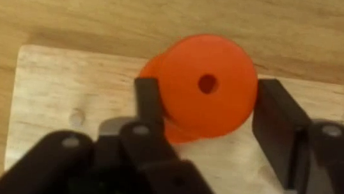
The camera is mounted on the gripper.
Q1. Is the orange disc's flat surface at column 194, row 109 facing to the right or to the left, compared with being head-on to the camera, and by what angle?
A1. right by 8°

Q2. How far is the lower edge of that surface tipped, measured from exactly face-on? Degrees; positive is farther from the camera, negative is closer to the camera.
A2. -2

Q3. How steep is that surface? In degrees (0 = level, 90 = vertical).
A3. 8°

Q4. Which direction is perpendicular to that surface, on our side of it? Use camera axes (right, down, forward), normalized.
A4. [0.09, -0.05, -0.99]

